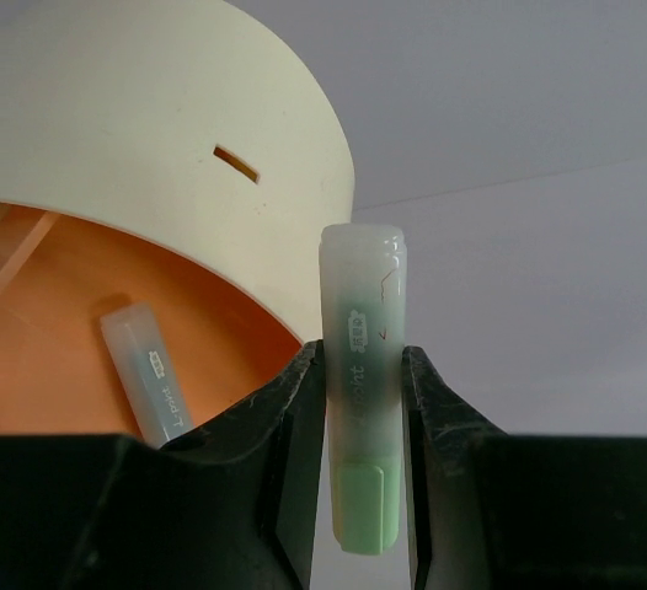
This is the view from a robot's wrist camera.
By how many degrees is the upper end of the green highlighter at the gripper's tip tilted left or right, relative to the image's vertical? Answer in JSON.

{"direction": "left", "degrees": 1}

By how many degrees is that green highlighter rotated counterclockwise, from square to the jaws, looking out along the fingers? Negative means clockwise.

0

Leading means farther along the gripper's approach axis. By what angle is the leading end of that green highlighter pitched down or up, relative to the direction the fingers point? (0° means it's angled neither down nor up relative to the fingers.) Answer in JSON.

{"direction": "up", "degrees": 59}

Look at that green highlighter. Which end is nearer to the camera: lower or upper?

Upper.

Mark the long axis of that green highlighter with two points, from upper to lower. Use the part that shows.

column 361, row 224 and column 367, row 554

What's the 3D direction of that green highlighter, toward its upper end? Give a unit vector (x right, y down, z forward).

[-0.04, -0.94, -0.32]

